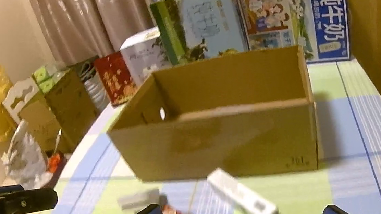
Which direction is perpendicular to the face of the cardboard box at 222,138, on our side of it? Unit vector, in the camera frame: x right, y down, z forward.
x=-0.25, y=0.58, z=-0.77

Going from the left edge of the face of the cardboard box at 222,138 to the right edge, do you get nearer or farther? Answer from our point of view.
Nearer

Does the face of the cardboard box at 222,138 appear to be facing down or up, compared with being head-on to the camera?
Down

